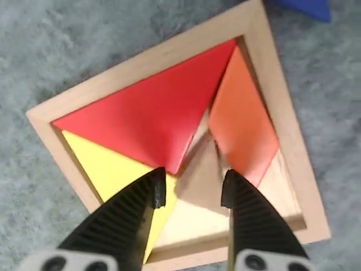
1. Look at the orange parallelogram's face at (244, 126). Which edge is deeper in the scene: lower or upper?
the lower edge
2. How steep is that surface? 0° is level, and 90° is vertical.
4°
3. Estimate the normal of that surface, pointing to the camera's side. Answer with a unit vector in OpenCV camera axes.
[-0.13, 0.41, -0.90]
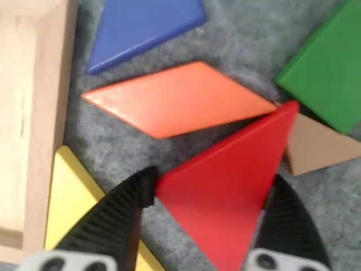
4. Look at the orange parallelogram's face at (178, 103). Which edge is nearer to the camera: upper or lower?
the upper edge
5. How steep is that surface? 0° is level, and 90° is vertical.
1°
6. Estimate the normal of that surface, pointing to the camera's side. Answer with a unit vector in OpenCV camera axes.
[-0.04, 0.35, -0.94]
